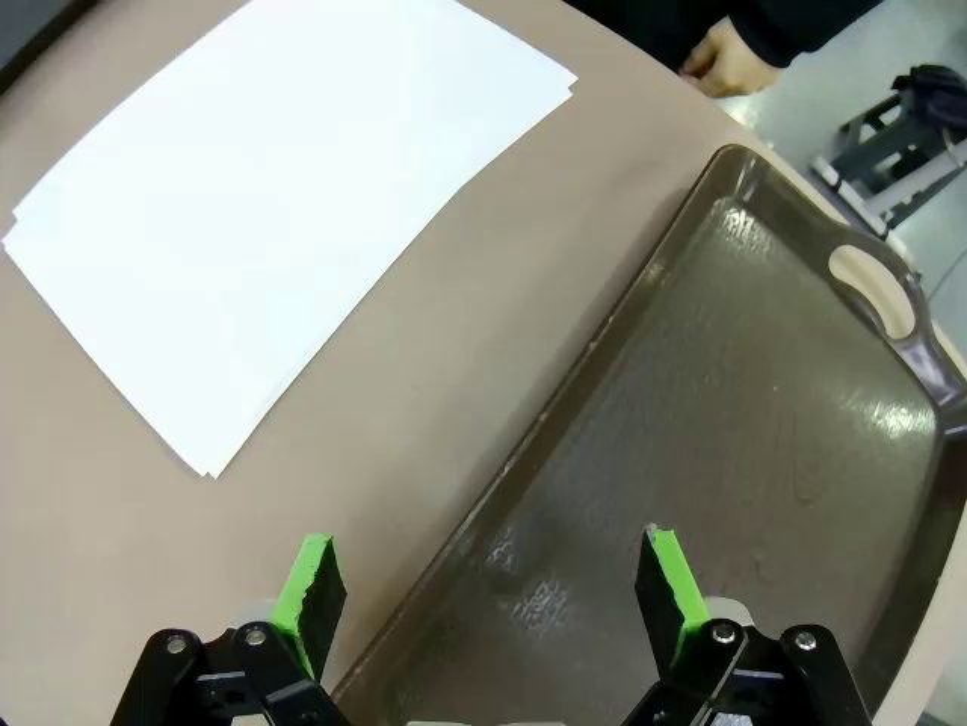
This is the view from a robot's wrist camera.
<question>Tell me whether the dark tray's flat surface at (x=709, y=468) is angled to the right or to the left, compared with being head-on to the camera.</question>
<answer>right</answer>
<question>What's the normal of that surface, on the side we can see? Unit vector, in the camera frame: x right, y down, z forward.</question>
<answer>[0.14, -0.21, -0.97]</answer>
